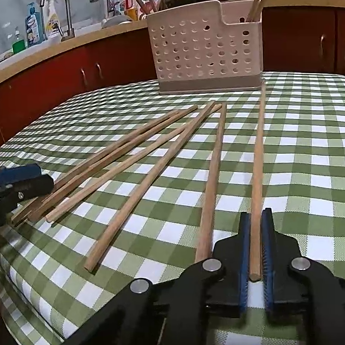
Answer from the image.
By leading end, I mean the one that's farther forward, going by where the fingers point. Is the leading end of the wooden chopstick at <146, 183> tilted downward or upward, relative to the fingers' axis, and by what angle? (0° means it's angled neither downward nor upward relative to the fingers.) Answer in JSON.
{"direction": "up", "degrees": 19}
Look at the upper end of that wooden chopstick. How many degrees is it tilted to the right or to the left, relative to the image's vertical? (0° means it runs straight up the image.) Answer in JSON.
{"direction": "right", "degrees": 38}
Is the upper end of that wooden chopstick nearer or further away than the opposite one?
Further away
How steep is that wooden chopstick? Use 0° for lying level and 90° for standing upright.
1 degree
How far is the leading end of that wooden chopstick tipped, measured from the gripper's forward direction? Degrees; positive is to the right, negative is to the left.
10
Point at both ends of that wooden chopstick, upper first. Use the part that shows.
<216, 101> and <86, 269>
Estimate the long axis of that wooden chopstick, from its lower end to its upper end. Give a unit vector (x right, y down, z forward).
(0.44, -0.59, 0.68)
